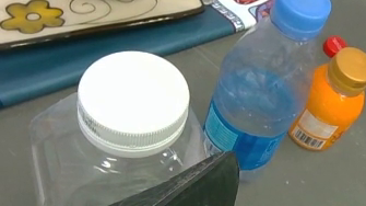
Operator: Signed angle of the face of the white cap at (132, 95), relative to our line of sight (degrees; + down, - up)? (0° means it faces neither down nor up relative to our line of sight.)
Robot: -31
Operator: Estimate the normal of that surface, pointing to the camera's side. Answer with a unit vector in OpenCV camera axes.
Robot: (0.13, -0.50, -0.86)
